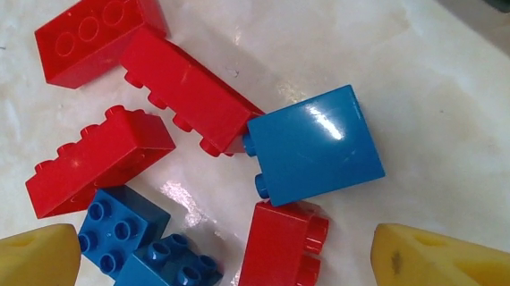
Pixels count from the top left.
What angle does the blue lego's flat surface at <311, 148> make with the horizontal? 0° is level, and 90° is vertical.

1°

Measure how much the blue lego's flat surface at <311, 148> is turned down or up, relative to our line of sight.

Up by 2°

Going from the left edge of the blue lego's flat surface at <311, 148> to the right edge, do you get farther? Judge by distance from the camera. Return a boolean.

False

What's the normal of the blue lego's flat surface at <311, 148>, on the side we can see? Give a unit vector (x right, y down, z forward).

(-0.29, -0.04, -0.96)

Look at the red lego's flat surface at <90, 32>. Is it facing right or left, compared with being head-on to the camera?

Left

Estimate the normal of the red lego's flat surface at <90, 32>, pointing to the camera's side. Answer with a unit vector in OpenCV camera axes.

(-0.23, 0.02, -0.97)

